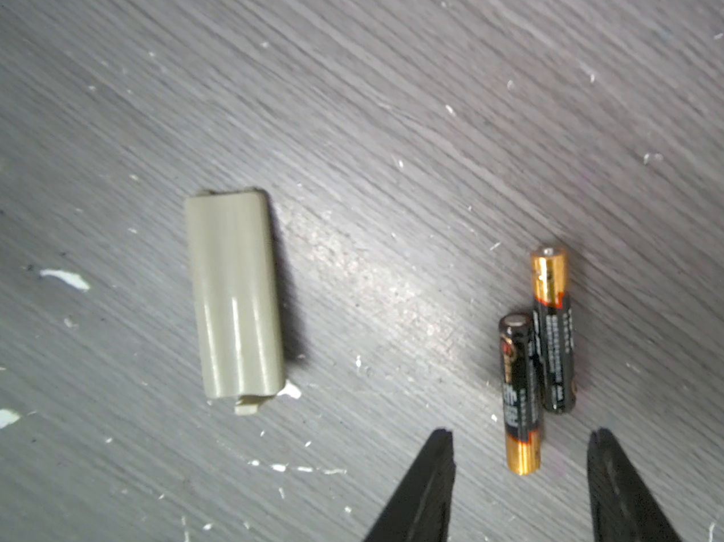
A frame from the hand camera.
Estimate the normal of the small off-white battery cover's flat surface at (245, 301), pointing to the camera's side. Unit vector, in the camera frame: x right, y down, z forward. [-0.34, 0.12, -0.93]
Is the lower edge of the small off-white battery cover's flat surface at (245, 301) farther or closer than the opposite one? Farther
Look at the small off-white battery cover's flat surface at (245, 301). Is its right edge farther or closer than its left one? Closer
